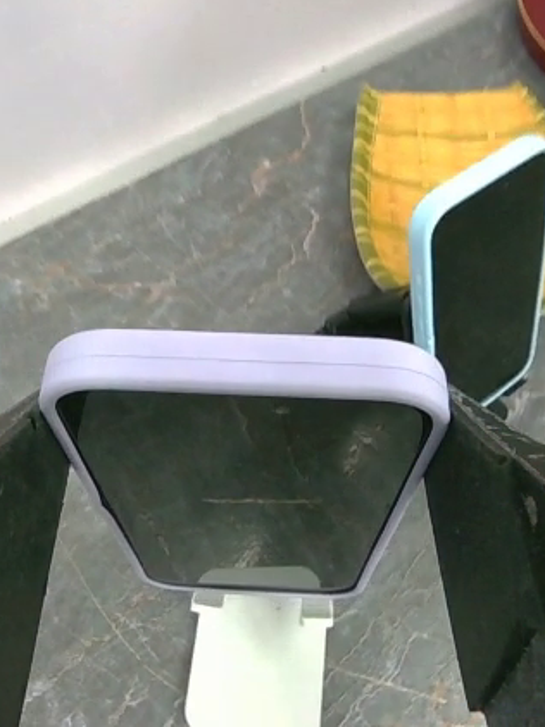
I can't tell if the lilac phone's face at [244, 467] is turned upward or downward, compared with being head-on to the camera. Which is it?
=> down
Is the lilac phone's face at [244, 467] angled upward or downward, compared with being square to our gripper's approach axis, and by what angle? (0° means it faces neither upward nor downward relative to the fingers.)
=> 4° down
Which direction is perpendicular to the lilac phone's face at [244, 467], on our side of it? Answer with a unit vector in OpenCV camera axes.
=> (-0.03, 0.85, -0.52)
